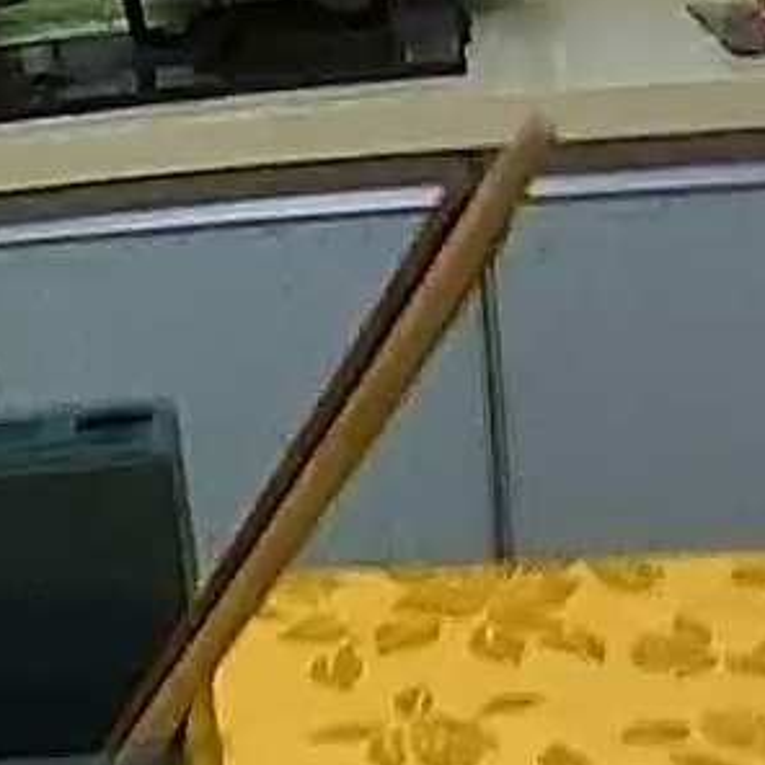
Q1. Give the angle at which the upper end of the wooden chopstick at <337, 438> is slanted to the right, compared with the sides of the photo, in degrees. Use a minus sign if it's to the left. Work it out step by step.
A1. Ends: upper <539, 116>; lower <123, 755>
Result: 33

